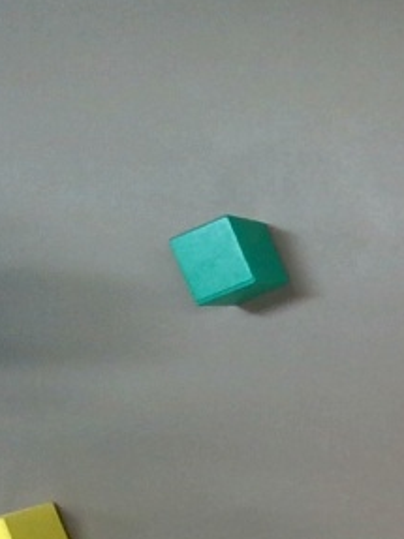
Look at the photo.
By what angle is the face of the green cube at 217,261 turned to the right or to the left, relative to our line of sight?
32 deg left
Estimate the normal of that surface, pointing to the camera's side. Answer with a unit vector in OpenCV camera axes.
x=-0.54, y=-0.03, z=-0.84
